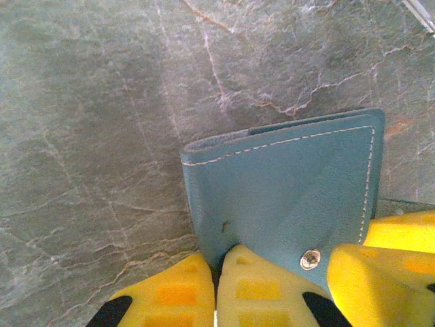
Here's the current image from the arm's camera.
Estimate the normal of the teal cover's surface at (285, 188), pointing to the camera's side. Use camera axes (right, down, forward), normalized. (0.39, 0.27, -0.88)
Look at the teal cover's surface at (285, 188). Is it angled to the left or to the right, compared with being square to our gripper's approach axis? to the right
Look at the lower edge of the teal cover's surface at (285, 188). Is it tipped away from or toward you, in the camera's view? away from me
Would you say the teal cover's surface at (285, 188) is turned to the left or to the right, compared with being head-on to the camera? to the right
